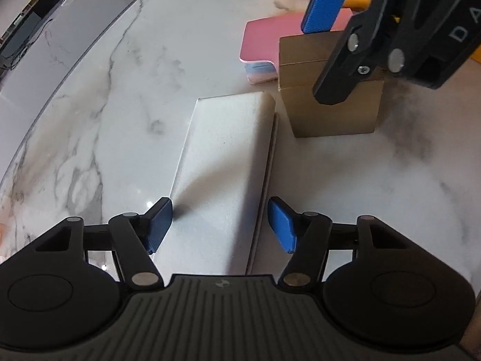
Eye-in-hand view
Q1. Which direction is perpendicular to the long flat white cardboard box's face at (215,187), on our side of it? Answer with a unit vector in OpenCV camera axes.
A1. [-0.34, -0.30, -0.89]

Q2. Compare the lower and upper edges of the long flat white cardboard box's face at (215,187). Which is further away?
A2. The upper edge

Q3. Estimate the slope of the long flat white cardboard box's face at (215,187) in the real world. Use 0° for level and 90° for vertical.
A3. 1°

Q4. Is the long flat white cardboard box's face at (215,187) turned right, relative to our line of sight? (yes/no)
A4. No

